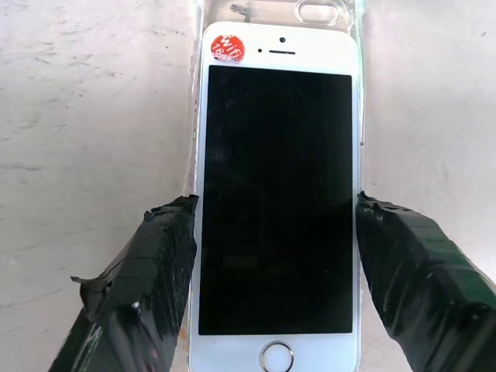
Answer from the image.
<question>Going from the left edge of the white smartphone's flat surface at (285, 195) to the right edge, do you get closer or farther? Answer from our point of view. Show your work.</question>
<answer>Normal (right, down, forward): x=0.10, y=-0.10, z=-0.99
Result: Farther.</answer>
